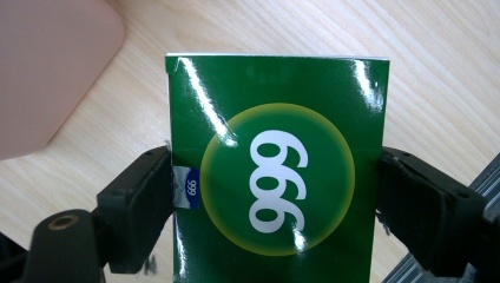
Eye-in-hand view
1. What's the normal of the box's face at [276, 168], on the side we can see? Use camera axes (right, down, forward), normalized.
[-0.01, 0.12, -0.99]
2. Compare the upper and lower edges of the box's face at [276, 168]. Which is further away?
Lower.
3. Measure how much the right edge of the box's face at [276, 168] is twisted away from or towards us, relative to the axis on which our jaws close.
1 deg towards.
